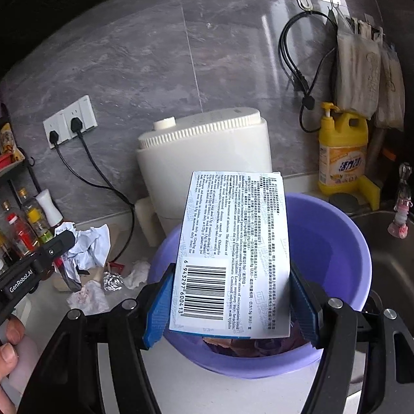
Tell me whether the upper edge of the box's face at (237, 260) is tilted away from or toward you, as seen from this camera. Away
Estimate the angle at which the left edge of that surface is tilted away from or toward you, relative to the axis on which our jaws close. Away by 3°
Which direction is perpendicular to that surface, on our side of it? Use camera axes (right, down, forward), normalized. (-0.15, -0.53, -0.83)
